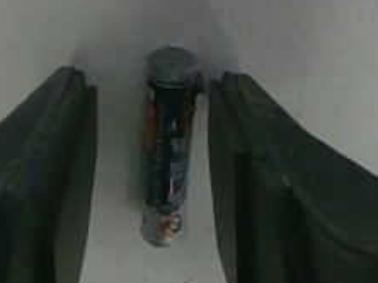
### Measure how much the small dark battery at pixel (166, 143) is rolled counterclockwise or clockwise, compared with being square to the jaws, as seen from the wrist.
clockwise by 4 degrees

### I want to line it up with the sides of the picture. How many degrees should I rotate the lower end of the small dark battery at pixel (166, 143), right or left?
turn it right by 5 degrees

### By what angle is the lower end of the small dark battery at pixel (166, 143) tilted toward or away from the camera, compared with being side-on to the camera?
away from the camera by 33 degrees

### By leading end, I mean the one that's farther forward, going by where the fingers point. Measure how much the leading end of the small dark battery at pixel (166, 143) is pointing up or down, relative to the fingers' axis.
up by 61 degrees

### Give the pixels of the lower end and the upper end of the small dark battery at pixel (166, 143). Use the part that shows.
(158, 245) and (174, 47)

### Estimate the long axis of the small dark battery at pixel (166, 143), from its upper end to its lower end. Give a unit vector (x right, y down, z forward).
(-0.09, 0.85, 0.52)

